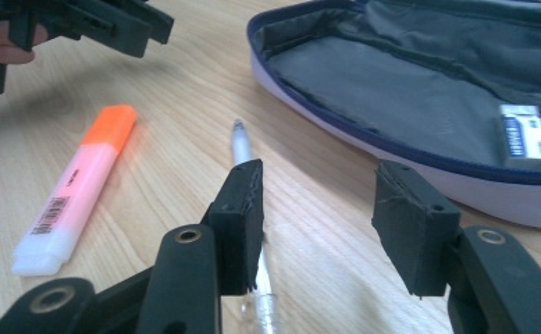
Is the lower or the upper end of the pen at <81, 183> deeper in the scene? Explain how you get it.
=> Ends: upper <124, 103>; lower <30, 276>
Axis, lower to upper (right, down, forward): [0.03, -0.77, 0.64]
Result: the upper end
